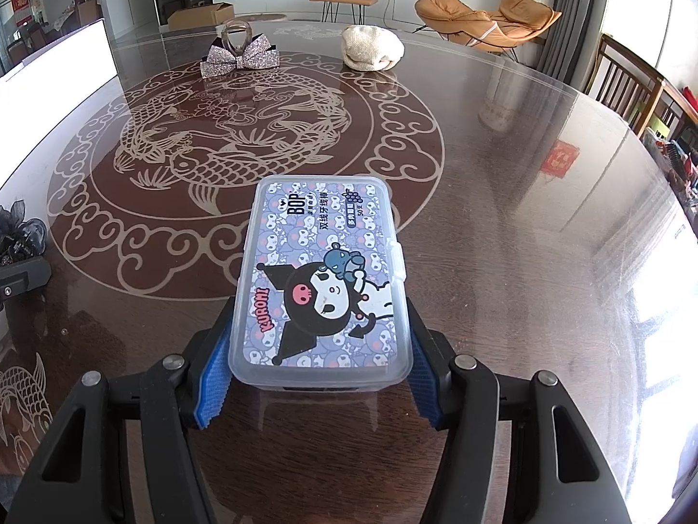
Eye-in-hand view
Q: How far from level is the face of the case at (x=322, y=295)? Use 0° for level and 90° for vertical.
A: 3°
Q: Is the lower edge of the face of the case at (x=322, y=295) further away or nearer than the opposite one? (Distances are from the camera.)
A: nearer
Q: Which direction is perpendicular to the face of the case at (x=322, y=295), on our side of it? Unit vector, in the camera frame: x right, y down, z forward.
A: [0.07, -0.48, -0.87]
